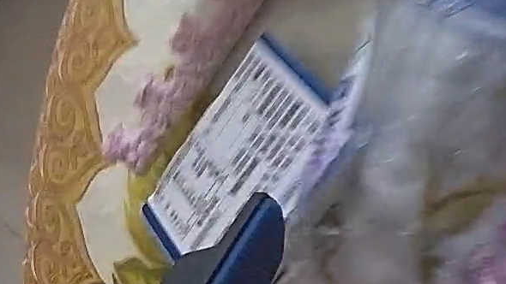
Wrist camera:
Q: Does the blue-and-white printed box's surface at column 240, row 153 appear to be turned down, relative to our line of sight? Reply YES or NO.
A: NO
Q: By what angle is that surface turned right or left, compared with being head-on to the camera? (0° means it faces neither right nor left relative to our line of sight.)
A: 40 degrees left
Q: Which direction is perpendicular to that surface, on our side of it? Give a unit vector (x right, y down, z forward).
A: x=-0.62, y=-0.14, z=-0.77
